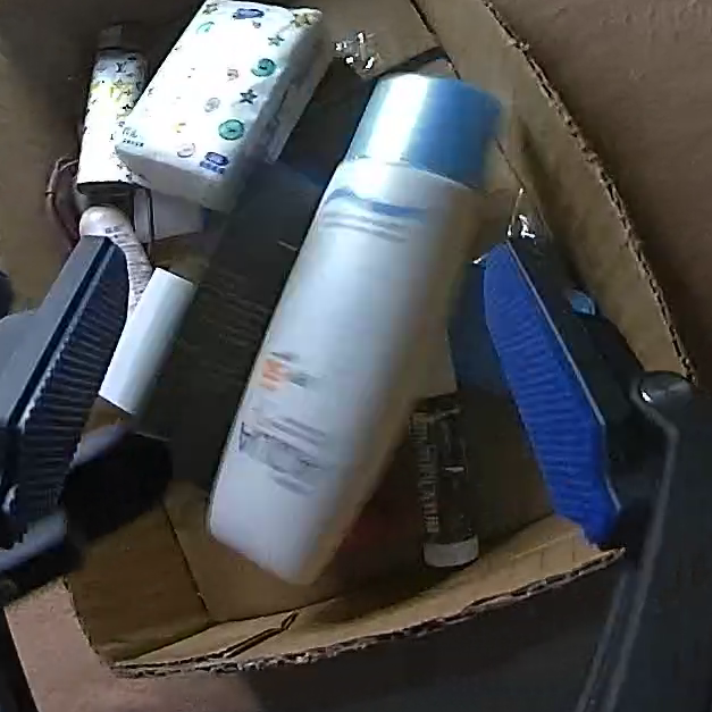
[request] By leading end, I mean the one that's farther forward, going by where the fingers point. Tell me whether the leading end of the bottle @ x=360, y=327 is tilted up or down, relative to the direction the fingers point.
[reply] up
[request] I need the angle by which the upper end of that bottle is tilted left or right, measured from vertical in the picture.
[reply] right by 21 degrees
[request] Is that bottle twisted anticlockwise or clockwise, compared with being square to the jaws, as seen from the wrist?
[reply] clockwise
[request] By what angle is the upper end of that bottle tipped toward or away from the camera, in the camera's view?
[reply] away by 4 degrees
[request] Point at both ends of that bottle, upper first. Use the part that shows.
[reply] x=446, y=77 and x=261, y=570
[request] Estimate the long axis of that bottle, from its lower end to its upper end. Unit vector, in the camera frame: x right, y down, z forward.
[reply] x=0.34, y=-0.94, z=0.02
